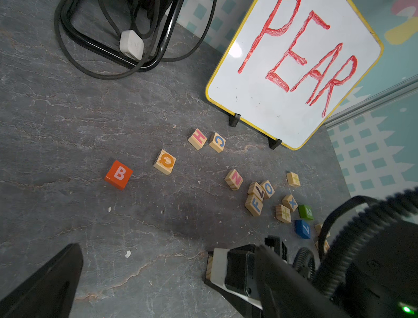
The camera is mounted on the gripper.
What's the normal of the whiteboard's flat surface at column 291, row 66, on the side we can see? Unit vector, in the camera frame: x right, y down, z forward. x=0.36, y=0.53, z=-0.77
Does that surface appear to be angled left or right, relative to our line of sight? Right.
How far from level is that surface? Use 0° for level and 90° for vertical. 56°.
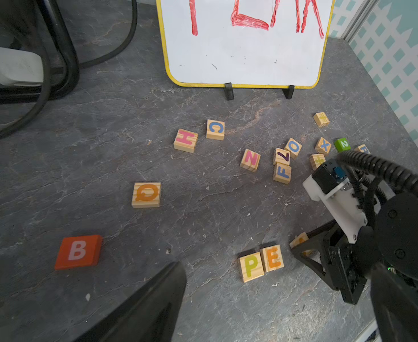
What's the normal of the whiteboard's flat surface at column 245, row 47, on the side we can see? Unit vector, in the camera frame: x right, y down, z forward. x=0.28, y=0.48, z=-0.83
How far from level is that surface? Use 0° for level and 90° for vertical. 55°.
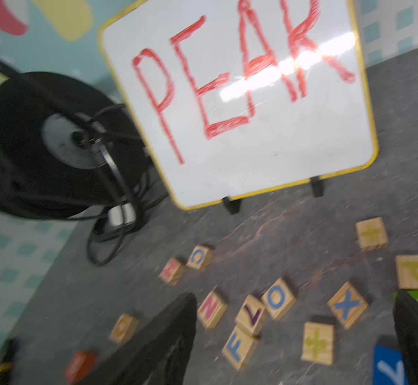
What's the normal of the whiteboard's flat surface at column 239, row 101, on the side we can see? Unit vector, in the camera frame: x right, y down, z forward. x=-0.54, y=0.38, z=-0.76
